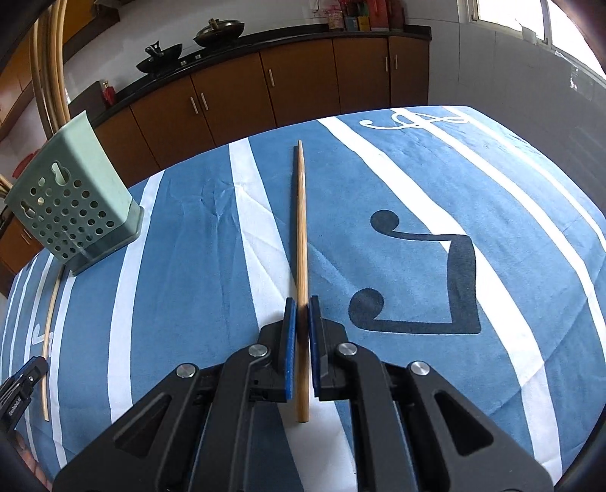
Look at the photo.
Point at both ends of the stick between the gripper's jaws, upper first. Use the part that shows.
[301, 140] and [303, 422]
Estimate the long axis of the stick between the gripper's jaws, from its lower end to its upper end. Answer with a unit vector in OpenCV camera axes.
(-0.01, -0.76, 0.65)
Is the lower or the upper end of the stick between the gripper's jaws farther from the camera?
Upper.
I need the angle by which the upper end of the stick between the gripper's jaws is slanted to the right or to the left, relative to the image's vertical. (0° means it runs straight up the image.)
0 degrees.
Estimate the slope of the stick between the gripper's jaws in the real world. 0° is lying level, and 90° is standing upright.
1 degree.
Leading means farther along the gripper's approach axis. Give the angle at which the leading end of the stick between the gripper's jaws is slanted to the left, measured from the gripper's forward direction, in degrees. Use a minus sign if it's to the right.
0
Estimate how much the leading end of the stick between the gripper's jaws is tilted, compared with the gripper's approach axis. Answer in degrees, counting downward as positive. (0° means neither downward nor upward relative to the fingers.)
-35
